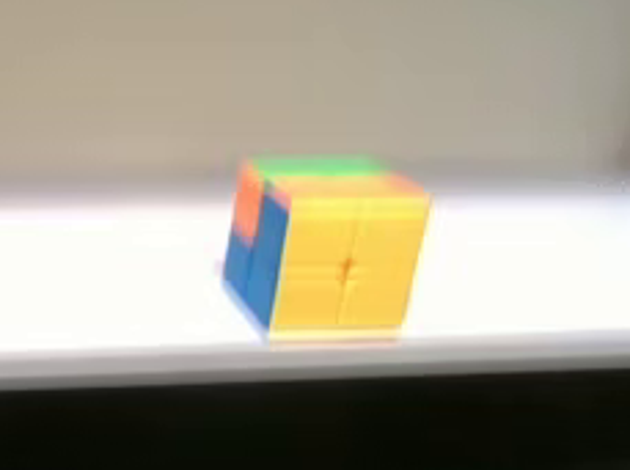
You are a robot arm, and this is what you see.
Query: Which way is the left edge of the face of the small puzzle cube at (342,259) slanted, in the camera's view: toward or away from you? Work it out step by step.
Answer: Normal (right, down, forward): [0.38, 0.30, -0.88]
Result: toward
